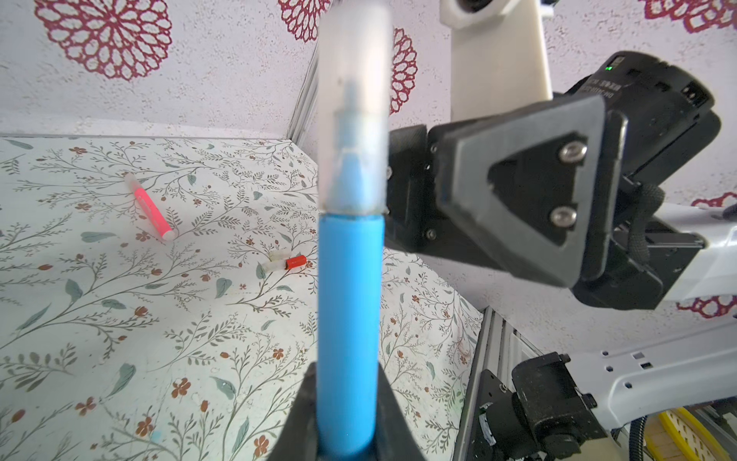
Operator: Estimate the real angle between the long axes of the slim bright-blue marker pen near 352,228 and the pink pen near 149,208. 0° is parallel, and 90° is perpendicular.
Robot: 53 deg.
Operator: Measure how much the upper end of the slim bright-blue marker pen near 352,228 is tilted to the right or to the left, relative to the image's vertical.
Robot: 1 deg left.
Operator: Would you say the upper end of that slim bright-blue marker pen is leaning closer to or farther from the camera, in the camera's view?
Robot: Closer.
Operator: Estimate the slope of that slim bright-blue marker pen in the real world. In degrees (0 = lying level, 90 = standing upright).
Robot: 52 deg.
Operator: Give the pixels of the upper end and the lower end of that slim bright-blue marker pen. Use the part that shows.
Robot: 348,0 and 354,459
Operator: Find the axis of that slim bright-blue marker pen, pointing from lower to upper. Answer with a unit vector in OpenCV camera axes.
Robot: [0.00, -0.99, -0.17]
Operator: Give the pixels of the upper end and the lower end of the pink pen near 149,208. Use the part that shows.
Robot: 126,173 and 171,240
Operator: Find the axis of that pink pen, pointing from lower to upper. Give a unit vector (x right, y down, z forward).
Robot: [-0.72, -0.65, 0.25]
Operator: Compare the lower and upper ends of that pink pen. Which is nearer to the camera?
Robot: Lower.
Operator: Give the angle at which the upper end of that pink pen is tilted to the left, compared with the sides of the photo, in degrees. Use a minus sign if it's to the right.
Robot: 34
